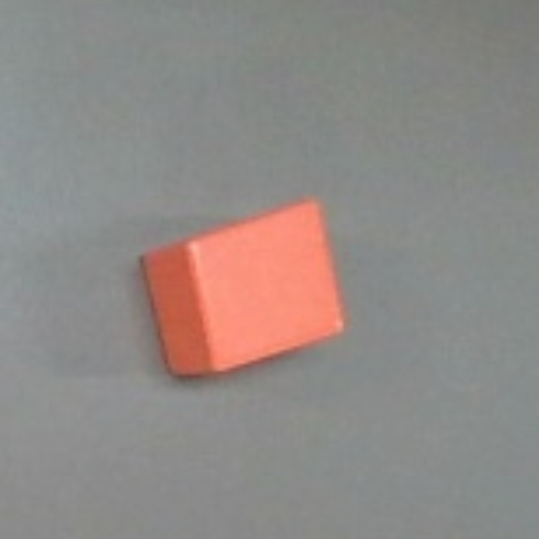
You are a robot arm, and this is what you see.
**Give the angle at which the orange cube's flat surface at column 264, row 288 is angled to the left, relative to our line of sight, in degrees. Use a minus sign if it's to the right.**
-25

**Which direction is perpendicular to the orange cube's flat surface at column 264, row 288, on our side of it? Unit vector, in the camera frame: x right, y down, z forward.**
(0.42, -0.01, -0.91)

